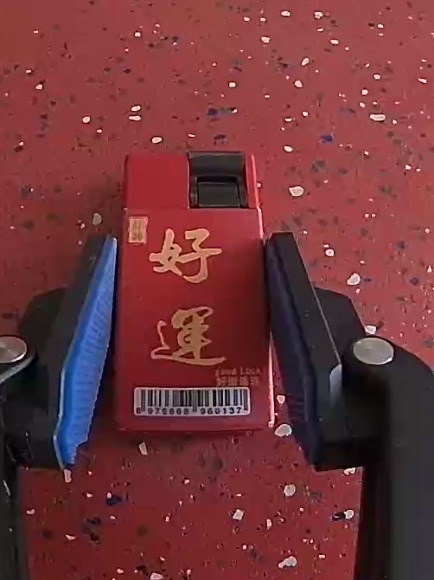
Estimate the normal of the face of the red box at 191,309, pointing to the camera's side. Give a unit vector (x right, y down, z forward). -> [0.05, -0.32, -0.95]
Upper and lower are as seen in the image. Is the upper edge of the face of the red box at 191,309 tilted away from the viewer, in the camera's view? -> Yes.
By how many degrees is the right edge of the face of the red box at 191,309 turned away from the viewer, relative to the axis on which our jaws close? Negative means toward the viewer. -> 0
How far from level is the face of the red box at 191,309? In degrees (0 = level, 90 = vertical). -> 1°.
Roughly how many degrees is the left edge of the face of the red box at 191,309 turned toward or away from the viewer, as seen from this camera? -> Toward by 1°.
